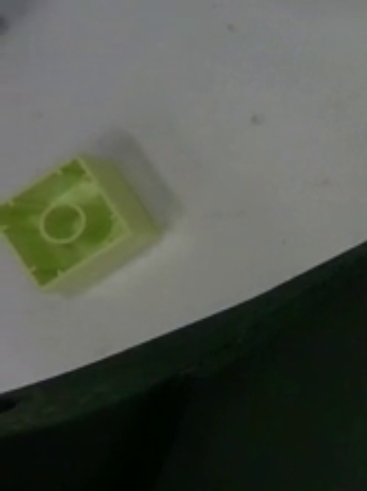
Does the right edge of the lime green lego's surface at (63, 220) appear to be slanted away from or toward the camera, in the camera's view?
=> Toward the camera.
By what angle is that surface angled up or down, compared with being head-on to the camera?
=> 7 deg up.
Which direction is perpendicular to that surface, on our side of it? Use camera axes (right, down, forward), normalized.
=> (-0.40, -0.08, -0.91)
